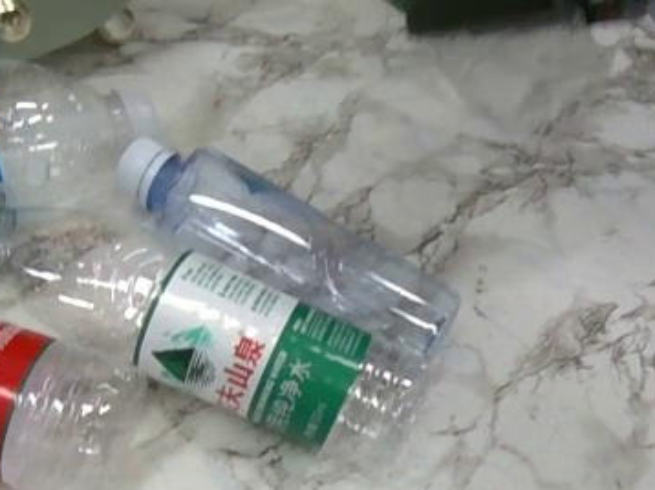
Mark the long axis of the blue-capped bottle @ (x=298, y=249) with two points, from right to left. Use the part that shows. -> (x=449, y=329) and (x=122, y=157)
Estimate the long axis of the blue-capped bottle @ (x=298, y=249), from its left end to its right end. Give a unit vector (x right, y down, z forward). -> x=0.89, y=0.46, z=-0.08
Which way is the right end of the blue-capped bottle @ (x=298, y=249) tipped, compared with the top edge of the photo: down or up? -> Down.
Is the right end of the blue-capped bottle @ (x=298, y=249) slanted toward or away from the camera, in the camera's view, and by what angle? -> 7° toward.
